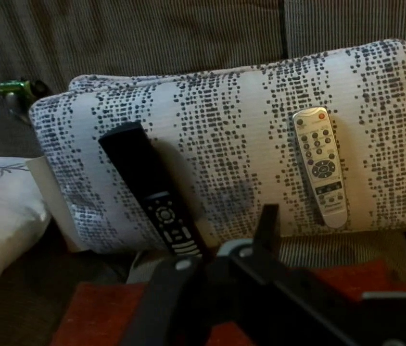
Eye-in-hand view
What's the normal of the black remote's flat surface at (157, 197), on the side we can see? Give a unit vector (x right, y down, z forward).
x=-0.28, y=0.42, z=-0.87
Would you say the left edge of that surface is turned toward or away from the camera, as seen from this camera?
away
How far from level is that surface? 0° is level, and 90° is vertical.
4°
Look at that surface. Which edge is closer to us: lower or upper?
upper
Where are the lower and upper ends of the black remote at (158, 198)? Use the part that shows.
(198, 265) and (116, 127)
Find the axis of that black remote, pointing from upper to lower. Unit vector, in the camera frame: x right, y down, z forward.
x=0.42, y=0.86, z=0.28
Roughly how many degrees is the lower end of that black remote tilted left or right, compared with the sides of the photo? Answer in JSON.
{"direction": "right", "degrees": 31}
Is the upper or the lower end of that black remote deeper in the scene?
lower
